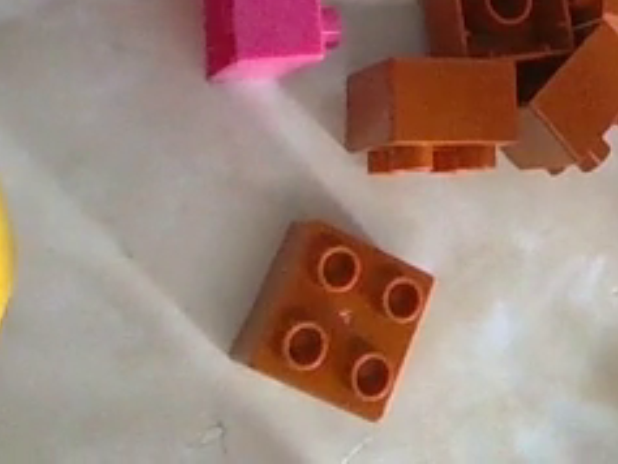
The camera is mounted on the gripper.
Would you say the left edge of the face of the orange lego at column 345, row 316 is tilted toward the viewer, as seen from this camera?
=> yes
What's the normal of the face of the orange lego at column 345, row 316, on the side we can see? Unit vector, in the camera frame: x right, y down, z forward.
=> (0.27, 0.02, -0.96)
